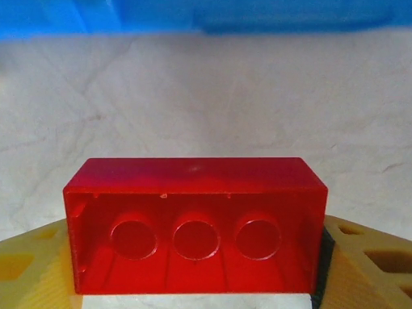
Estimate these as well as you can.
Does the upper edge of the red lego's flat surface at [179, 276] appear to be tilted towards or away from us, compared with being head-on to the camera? Towards us
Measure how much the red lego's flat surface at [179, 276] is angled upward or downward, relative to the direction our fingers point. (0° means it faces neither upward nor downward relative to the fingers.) 15° upward
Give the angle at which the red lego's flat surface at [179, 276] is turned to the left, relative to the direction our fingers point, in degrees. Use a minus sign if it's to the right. -1
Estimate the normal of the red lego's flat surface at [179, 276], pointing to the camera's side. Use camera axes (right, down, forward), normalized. (0.06, 0.31, -0.95)
